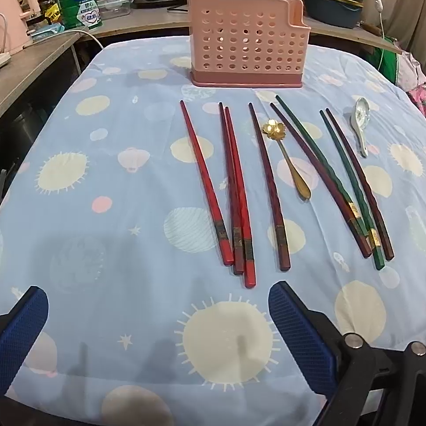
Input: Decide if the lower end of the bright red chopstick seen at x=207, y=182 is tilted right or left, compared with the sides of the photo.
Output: right
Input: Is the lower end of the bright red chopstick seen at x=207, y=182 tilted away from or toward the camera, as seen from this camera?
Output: toward
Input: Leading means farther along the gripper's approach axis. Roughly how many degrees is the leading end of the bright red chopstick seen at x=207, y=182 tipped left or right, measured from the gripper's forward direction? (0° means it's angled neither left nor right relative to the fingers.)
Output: 6 deg left
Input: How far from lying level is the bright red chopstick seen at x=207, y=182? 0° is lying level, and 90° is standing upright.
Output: 0 deg
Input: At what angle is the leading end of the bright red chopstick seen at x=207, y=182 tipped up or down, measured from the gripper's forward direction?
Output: 35 deg up
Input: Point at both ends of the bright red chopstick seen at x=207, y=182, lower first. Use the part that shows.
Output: x=229, y=265 and x=180, y=100
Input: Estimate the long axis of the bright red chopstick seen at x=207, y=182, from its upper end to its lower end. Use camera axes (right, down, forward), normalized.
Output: x=0.21, y=0.79, z=-0.58
